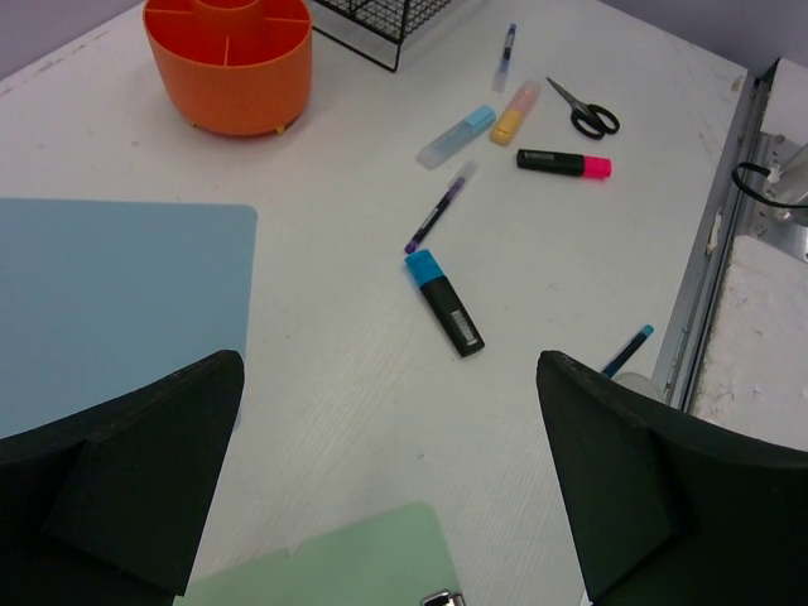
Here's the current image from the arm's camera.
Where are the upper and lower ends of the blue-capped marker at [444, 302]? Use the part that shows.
[415, 252] and [474, 353]
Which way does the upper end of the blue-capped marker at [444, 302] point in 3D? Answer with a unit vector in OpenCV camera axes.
(-0.45, -0.83, 0.34)
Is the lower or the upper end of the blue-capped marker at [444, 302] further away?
Upper.
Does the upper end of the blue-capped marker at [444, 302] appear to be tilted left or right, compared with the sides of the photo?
Left.
